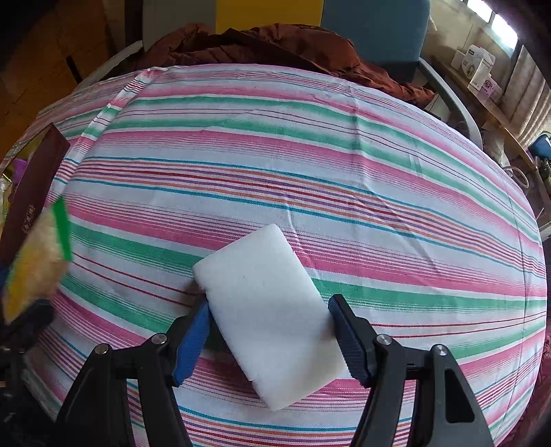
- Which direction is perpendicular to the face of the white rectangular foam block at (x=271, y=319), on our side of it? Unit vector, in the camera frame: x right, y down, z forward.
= (0.02, -0.38, -0.92)
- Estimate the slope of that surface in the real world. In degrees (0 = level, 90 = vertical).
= 3°
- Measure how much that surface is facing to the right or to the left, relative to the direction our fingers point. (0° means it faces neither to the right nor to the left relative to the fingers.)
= 0°
